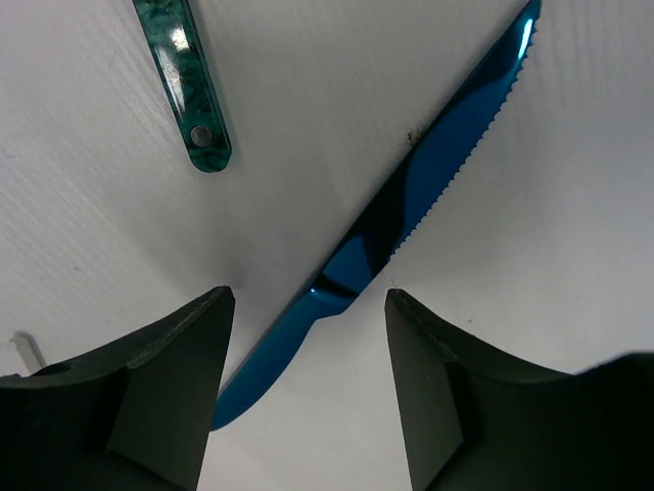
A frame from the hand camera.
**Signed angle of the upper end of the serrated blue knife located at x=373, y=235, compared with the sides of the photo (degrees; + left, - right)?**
-39

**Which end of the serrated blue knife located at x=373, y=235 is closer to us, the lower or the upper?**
upper

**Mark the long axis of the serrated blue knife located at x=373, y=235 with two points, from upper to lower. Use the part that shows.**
x=556, y=12 and x=213, y=429

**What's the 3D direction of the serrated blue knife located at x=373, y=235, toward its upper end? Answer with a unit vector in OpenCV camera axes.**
[0.54, -0.71, -0.44]

